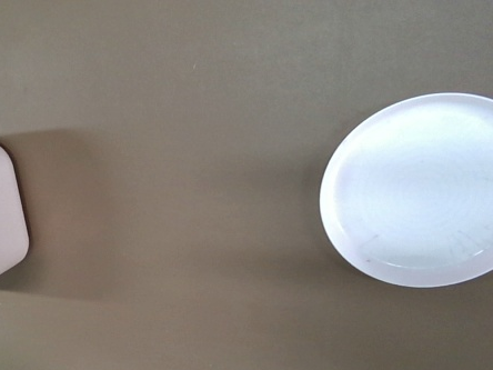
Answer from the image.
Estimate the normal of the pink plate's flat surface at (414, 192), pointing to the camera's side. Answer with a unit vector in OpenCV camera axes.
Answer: x=-0.25, y=0.18, z=-0.95
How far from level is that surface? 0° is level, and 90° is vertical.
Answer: 0°.
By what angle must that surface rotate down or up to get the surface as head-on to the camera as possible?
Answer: Turn it 12° up.
